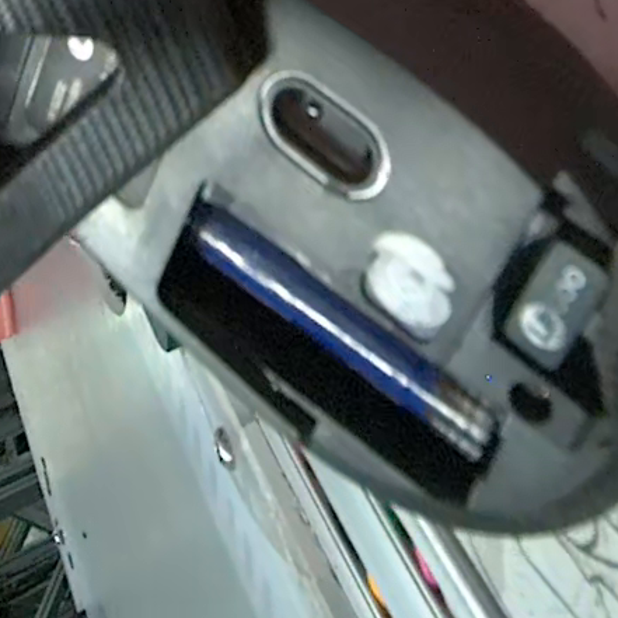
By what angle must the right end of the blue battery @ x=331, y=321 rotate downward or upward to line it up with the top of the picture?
turn it up by 37 degrees
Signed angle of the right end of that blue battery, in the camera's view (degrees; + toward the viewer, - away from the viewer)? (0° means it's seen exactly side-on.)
1
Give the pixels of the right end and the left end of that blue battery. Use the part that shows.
x=491, y=441 and x=191, y=215
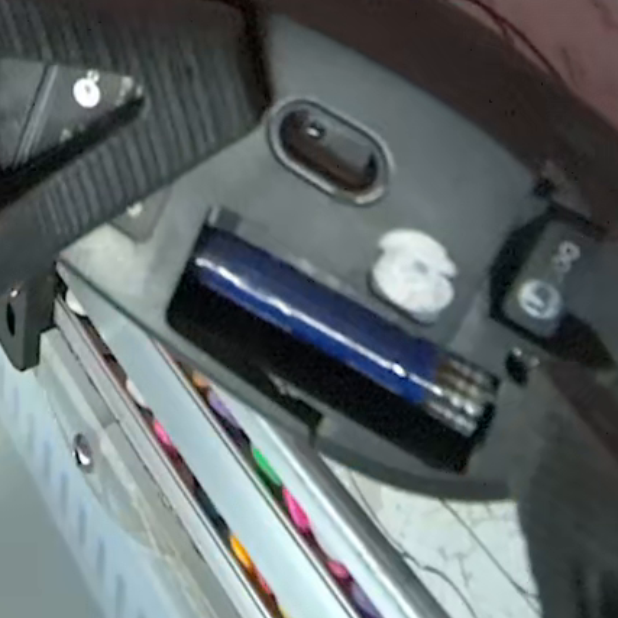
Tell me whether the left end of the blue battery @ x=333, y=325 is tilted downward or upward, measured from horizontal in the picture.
up
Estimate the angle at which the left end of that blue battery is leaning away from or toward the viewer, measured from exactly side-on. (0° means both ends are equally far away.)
toward by 6 degrees
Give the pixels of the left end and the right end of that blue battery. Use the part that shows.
x=194, y=248 and x=489, y=413
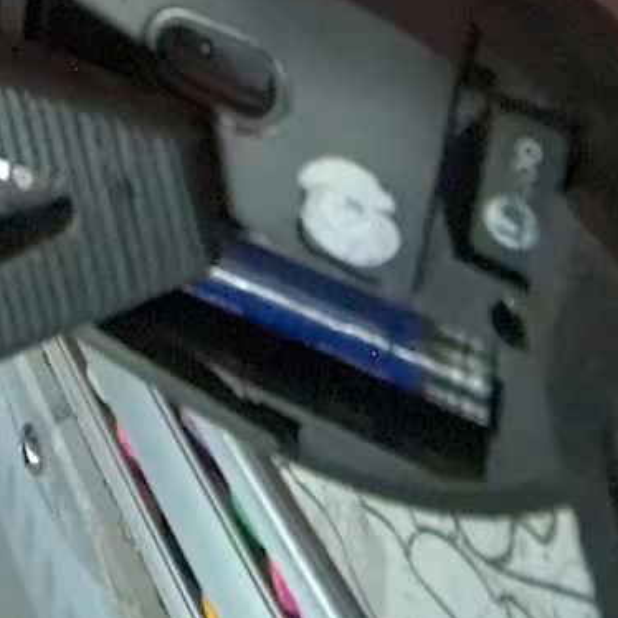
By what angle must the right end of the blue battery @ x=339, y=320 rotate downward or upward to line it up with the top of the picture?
turn it up by 25 degrees
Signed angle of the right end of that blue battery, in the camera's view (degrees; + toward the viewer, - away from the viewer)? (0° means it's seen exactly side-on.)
0
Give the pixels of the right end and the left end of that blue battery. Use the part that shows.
x=495, y=392 and x=198, y=255
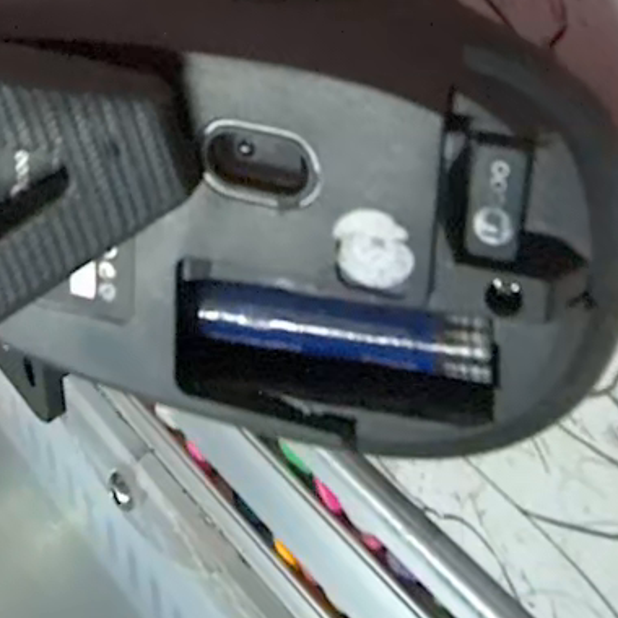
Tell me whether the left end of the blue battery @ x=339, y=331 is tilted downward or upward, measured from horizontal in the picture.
up
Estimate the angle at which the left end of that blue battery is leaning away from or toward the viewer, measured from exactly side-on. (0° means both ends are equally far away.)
away by 3 degrees
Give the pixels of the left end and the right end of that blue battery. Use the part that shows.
x=188, y=307 and x=495, y=355
